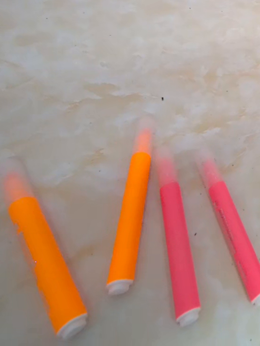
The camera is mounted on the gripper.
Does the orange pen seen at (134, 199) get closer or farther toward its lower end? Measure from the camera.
closer
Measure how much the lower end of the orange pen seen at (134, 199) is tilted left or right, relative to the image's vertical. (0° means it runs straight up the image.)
10° left
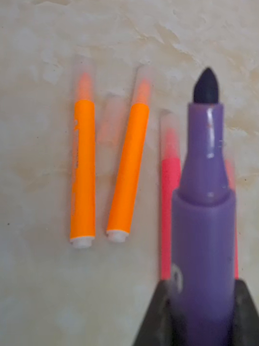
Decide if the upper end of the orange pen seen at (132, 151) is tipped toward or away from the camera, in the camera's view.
away from the camera
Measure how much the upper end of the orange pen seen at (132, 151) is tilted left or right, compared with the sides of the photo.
10° right
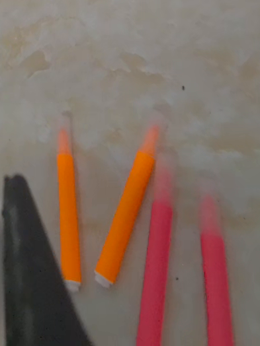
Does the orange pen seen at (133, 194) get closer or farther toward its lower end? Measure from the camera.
closer
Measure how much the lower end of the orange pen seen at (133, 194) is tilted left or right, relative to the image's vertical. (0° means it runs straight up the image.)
19° left
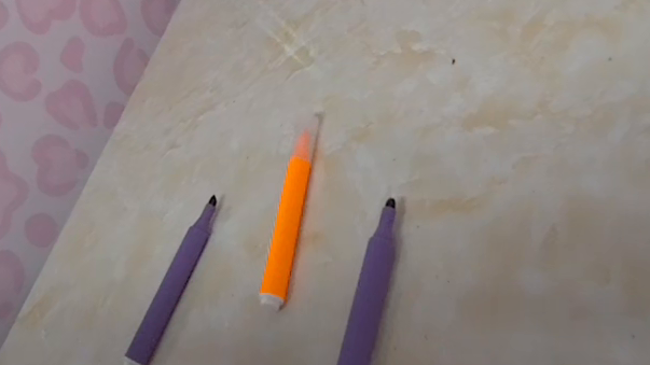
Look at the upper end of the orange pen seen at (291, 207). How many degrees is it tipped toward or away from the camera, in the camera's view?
32° away from the camera
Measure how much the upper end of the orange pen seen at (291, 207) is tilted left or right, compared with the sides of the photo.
12° right
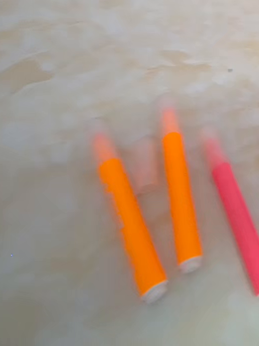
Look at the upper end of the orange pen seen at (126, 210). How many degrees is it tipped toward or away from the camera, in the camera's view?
25° away from the camera
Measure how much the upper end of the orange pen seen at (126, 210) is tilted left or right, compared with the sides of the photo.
20° left
